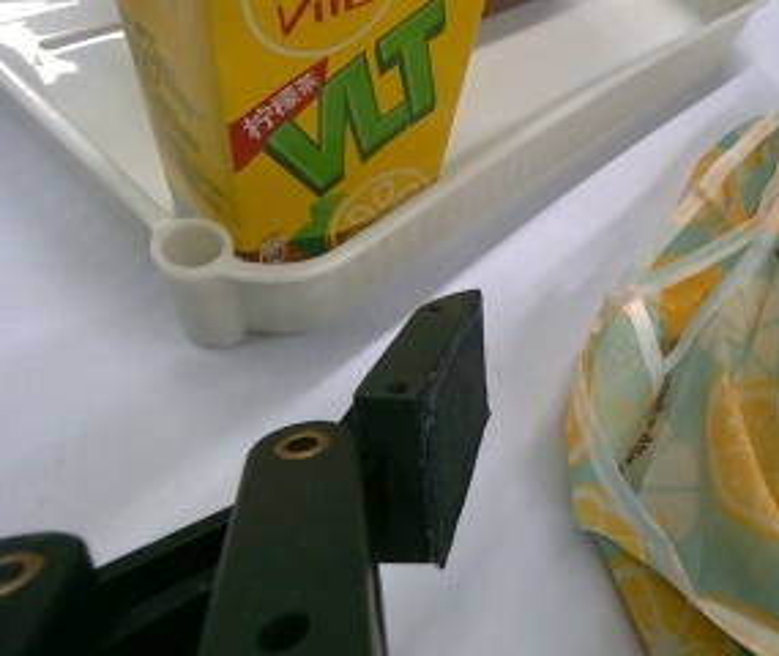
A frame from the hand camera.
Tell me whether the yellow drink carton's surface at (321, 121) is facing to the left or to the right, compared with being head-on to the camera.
Right
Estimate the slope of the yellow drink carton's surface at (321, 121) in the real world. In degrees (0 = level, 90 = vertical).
88°
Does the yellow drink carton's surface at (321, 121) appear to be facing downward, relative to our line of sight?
Yep
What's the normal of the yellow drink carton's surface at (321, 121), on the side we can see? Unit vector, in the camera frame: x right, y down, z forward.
[0.59, 0.72, -0.37]
